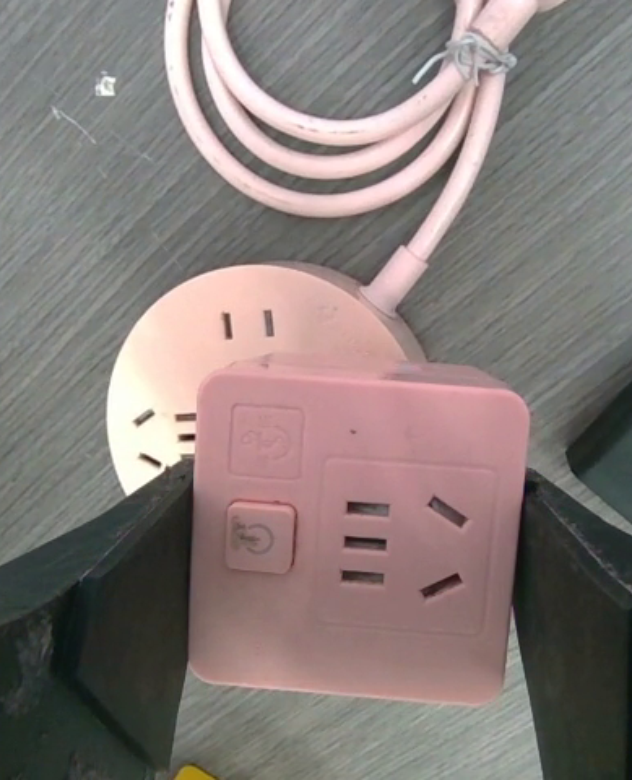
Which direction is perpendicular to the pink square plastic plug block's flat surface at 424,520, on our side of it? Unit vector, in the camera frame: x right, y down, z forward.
(-0.14, 0.02, -0.99)
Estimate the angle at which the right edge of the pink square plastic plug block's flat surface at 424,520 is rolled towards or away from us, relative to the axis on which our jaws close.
Towards by 4°
